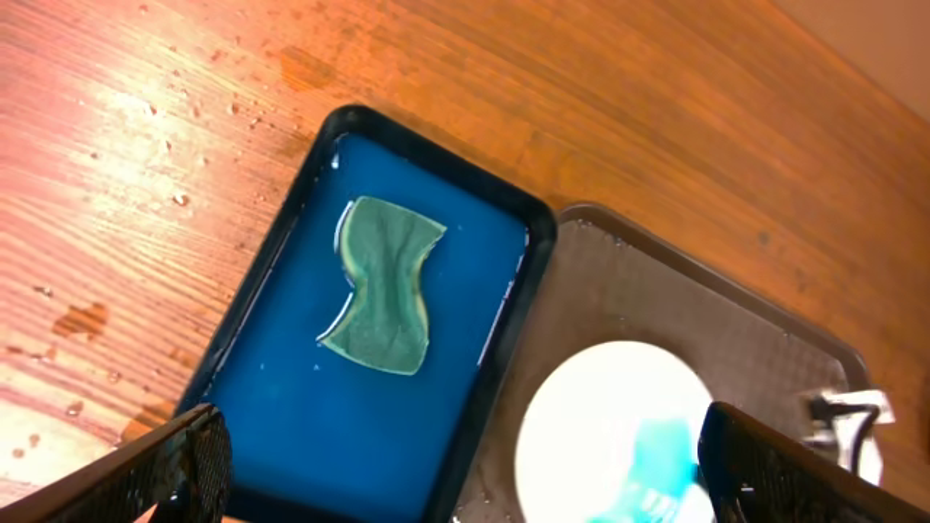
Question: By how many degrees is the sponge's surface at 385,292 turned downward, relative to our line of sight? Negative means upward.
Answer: -1

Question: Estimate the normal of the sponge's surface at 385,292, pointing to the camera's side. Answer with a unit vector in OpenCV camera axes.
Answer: x=0.22, y=-0.08, z=-0.97

